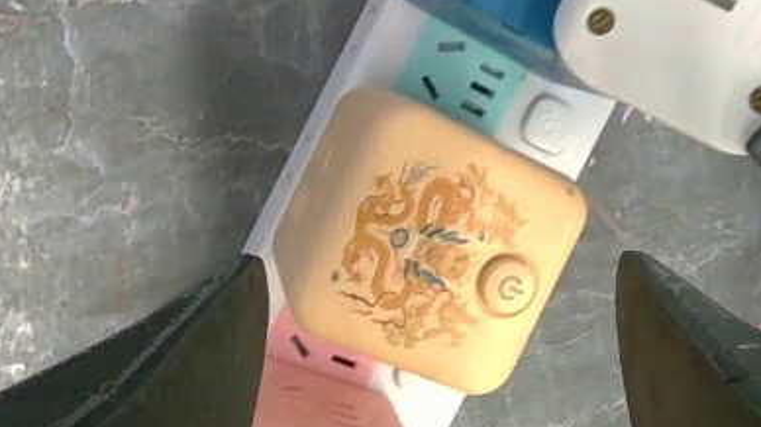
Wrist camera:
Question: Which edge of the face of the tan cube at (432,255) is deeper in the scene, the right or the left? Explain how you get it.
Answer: Normal (right, down, forward): x=0.21, y=0.22, z=-0.95
Result: The right edge.

